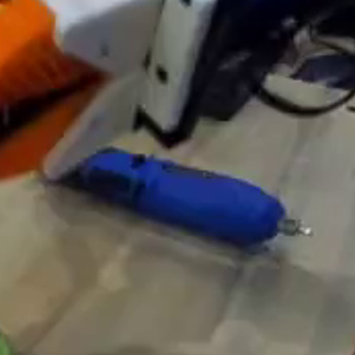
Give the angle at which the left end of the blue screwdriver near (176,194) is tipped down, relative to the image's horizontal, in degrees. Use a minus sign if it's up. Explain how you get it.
Ends: left (71,163); right (287,227)
Result: -17
